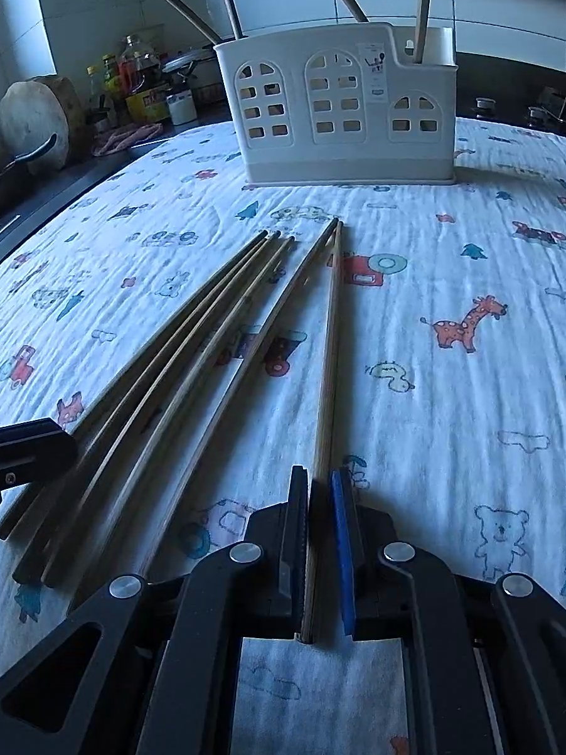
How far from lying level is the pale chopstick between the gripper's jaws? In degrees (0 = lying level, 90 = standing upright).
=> 0 degrees
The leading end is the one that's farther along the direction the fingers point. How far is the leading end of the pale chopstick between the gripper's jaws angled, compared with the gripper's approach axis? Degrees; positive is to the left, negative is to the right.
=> -6
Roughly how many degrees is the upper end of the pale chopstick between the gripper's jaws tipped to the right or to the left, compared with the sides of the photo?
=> 5 degrees to the right
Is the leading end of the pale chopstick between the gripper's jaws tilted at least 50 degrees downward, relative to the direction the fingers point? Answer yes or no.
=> no
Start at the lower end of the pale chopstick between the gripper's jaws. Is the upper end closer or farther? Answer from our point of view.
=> farther
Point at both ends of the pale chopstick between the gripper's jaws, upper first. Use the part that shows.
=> (339, 224) and (306, 643)
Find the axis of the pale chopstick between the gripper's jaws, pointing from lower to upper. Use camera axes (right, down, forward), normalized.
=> [0.13, -0.77, 0.63]
